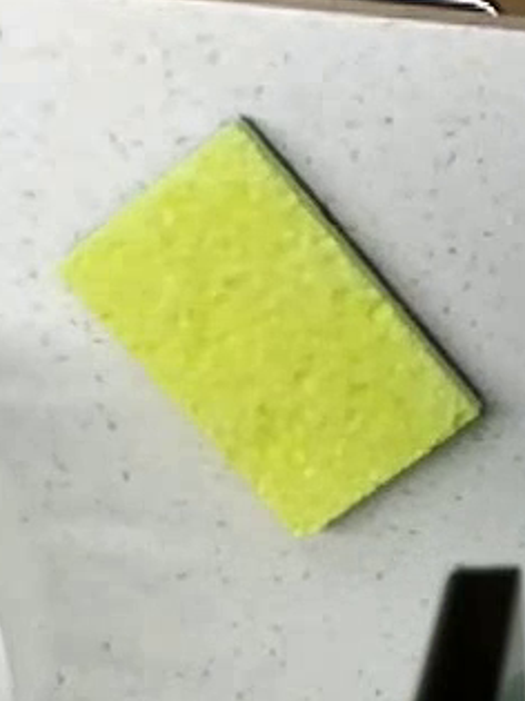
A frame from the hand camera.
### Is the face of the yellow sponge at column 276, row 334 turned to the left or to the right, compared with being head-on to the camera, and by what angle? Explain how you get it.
Normal (right, down, forward): (-0.20, 0.29, -0.94)
Result: Left by 12°

